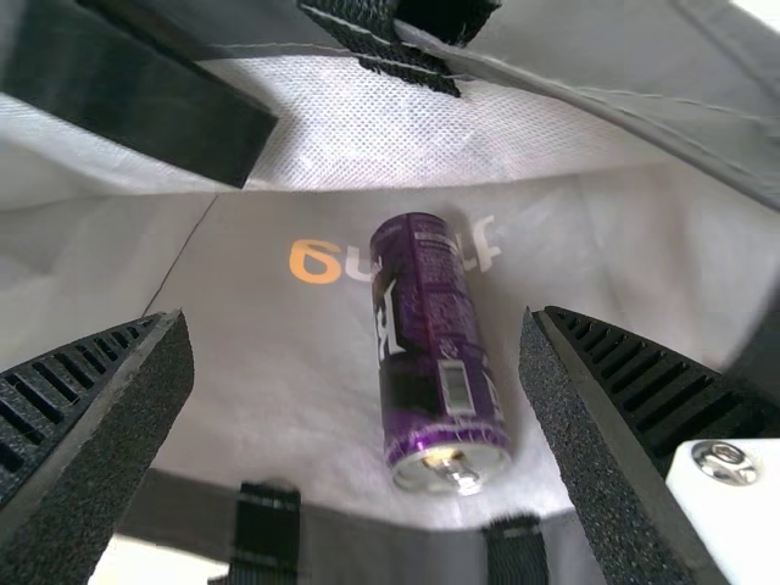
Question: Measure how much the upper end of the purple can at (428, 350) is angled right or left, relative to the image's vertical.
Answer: left by 10 degrees

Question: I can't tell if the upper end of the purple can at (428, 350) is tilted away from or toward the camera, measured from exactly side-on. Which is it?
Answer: away from the camera

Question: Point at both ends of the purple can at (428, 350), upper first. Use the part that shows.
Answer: (404, 214) and (452, 495)

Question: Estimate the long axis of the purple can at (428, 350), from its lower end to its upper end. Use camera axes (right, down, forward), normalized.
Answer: [-0.09, -0.75, 0.66]

